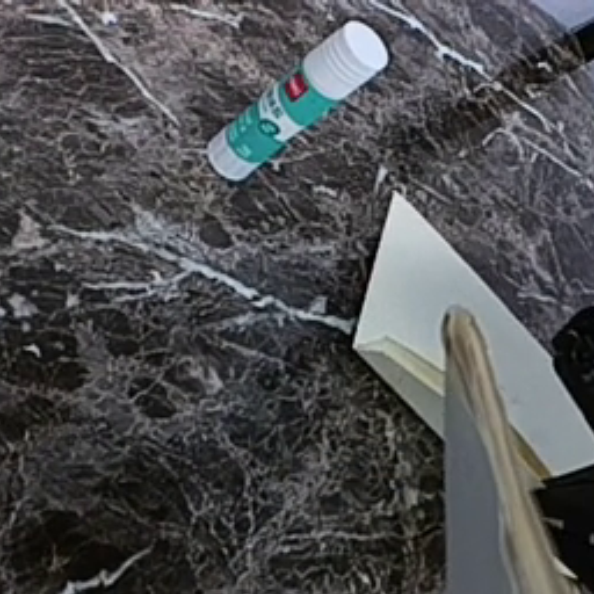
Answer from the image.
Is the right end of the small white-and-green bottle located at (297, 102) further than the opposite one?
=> No.
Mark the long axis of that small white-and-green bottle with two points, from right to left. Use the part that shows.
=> (378, 35) and (219, 172)
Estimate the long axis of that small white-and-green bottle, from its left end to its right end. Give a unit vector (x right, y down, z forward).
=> (0.61, -0.43, -0.66)
